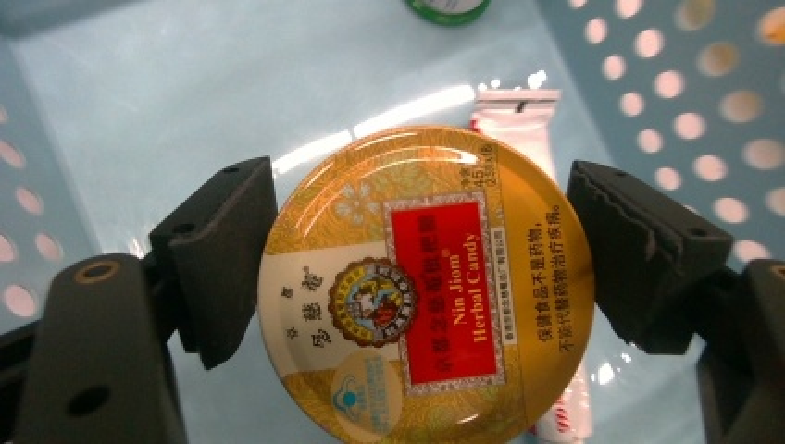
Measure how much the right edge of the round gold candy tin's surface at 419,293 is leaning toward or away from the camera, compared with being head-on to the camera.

8 degrees away from the camera.

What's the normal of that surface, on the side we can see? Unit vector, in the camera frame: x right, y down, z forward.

x=0.06, y=-0.02, z=-1.00

